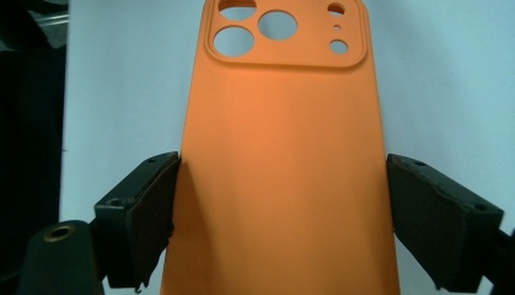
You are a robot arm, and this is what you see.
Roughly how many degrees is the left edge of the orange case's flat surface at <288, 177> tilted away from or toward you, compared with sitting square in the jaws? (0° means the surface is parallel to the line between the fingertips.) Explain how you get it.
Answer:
Normal (right, down, forward): x=0.01, y=-0.28, z=-0.96
Line between the fingertips: x=1.00, y=0.01, z=0.02
Result: 1° away
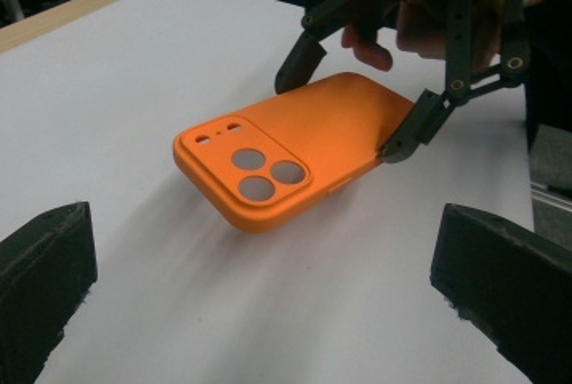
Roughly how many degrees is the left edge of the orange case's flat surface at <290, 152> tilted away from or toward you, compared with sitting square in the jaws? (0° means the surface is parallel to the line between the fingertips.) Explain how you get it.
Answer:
Normal (right, down, forward): x=0.22, y=-0.65, z=-0.73
Line between the fingertips: x=0.99, y=0.00, z=0.15
Result: 6° toward
